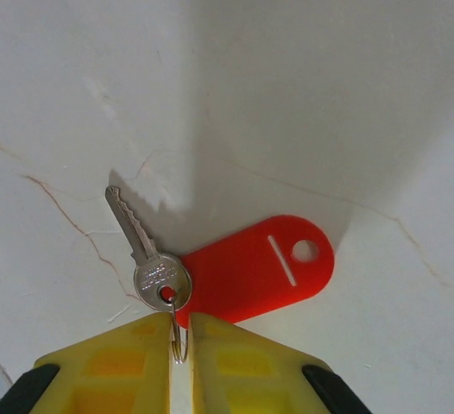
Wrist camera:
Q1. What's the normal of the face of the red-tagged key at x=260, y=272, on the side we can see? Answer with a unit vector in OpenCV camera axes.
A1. (-0.17, 0.22, -0.96)

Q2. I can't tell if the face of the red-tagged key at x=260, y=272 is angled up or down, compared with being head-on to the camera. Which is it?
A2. Down.

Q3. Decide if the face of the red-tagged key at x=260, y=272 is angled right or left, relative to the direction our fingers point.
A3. Left.

